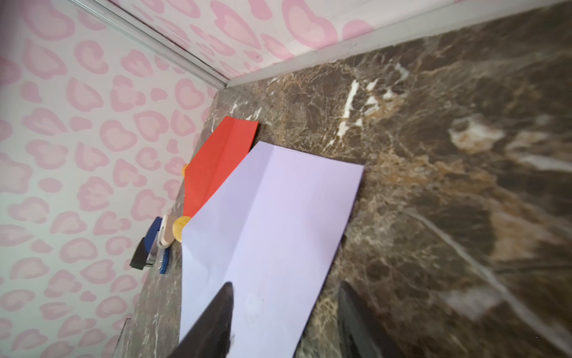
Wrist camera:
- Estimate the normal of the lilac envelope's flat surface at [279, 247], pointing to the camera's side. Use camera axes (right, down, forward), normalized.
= (-0.75, -0.30, -0.58)
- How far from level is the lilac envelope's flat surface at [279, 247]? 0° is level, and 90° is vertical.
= 1°
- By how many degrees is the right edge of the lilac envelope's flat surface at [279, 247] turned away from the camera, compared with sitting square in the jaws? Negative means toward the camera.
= -49
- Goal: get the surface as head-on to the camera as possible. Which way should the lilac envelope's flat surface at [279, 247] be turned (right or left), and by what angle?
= turn it 51° right
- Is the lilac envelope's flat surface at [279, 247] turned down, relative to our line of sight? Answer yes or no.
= no
